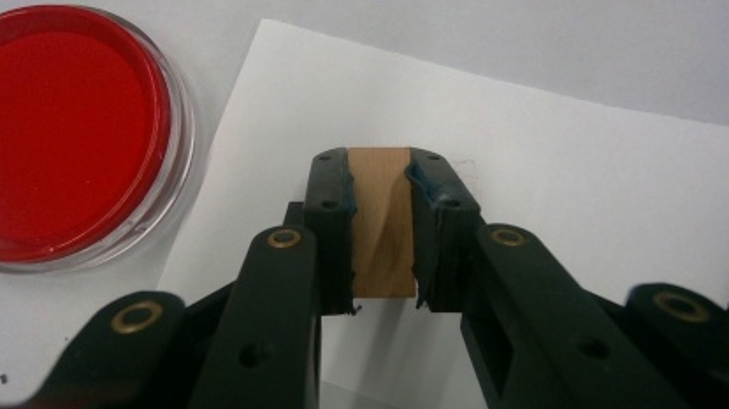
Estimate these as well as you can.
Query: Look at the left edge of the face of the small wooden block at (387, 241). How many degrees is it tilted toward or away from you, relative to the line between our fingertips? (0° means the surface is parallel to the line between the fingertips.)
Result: 1° away
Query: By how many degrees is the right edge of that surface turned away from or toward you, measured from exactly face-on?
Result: 3° away
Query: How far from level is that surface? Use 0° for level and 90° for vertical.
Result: 6°
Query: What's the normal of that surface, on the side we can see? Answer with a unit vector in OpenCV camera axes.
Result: [0.00, -0.09, -1.00]
